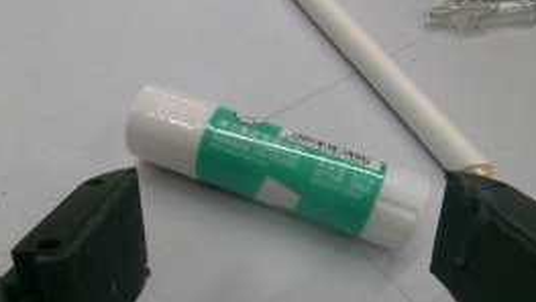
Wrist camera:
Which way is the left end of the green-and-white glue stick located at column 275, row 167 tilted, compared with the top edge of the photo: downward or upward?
Upward

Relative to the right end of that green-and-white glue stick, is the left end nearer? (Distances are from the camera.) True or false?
False

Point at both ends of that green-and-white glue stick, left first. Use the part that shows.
column 128, row 115 and column 420, row 218

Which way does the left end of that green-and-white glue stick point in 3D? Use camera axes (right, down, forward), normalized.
x=-0.93, y=-0.32, z=0.17

